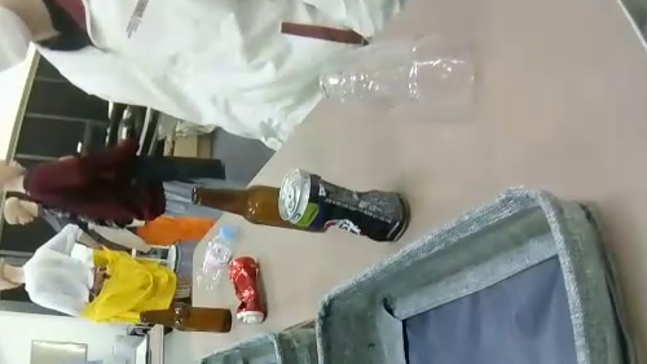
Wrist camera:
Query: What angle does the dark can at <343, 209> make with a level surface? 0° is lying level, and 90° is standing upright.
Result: 85°
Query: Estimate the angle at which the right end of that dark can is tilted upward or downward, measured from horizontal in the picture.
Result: down by 13°
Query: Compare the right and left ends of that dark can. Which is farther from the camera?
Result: right
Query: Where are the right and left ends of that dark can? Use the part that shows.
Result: <408, 225> and <279, 195>
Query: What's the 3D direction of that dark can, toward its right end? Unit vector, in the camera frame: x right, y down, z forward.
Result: (0.89, 0.21, 0.40)
